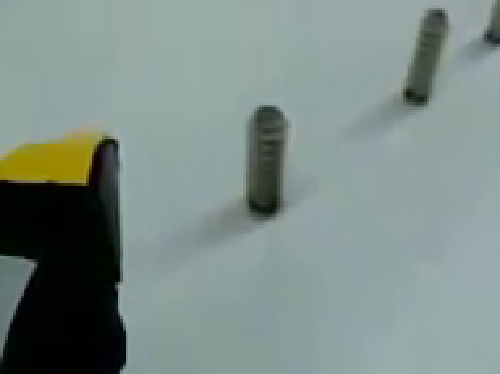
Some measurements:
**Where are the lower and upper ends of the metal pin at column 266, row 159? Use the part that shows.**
column 263, row 212 and column 270, row 105

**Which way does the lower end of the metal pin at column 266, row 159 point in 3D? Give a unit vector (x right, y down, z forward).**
x=-0.04, y=0.63, z=0.77

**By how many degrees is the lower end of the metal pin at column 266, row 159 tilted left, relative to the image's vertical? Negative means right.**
4

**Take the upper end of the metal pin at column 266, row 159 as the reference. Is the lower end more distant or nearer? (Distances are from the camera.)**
more distant

